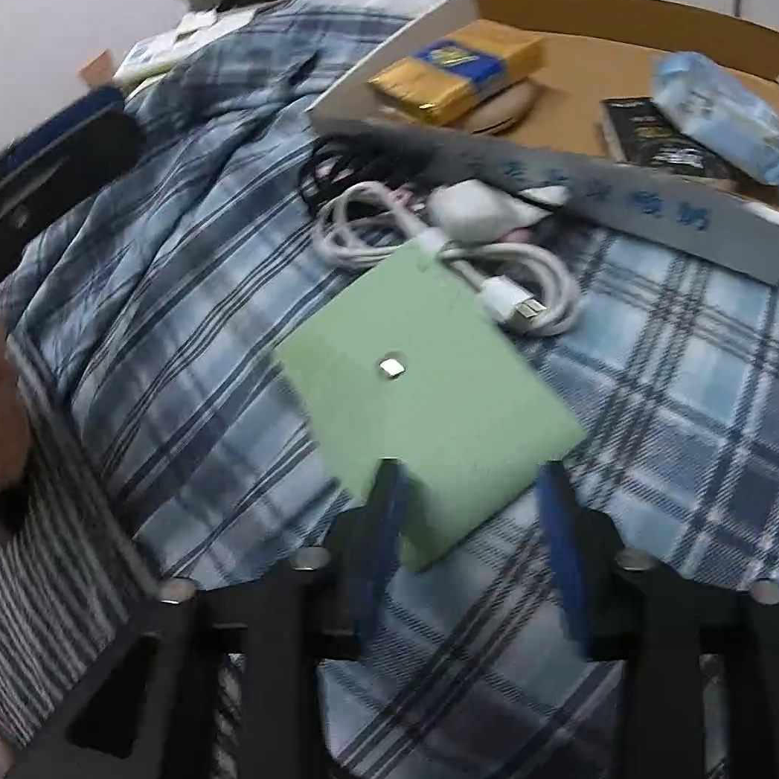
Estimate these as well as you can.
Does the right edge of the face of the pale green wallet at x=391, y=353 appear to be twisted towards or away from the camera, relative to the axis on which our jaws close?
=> Towards
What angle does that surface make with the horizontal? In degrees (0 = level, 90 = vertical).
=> 7 degrees
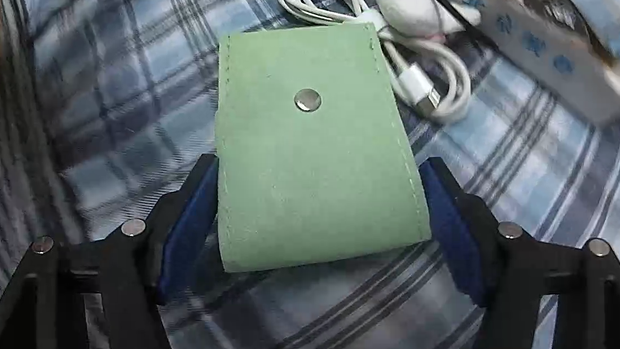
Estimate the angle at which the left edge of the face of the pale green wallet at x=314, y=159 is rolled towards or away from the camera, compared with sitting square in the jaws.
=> 3 degrees towards
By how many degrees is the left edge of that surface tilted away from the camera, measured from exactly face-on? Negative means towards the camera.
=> -3
